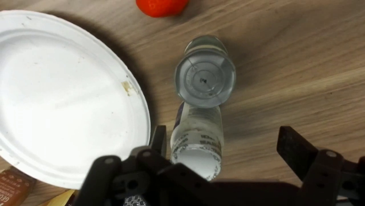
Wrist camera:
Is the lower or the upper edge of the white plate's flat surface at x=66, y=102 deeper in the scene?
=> lower
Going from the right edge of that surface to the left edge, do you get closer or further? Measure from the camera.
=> further
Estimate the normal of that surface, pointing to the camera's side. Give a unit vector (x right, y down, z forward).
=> x=-0.10, y=0.41, z=-0.91
